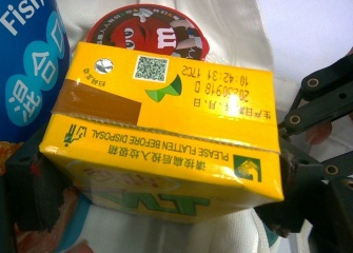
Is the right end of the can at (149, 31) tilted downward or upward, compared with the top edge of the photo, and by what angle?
Down by 7°.

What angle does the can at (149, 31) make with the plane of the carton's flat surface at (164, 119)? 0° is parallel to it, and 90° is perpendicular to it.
1°.

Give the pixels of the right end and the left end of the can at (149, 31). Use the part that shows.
(212, 38) and (87, 24)

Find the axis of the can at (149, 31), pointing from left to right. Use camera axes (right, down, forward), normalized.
x=0.98, y=0.15, z=0.13

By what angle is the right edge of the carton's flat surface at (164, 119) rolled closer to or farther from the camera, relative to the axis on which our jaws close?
Closer by 1°.

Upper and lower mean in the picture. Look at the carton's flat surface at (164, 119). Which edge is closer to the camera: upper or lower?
Lower.

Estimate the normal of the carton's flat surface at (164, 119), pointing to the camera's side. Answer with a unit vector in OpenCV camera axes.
x=0.16, y=-0.39, z=-0.91

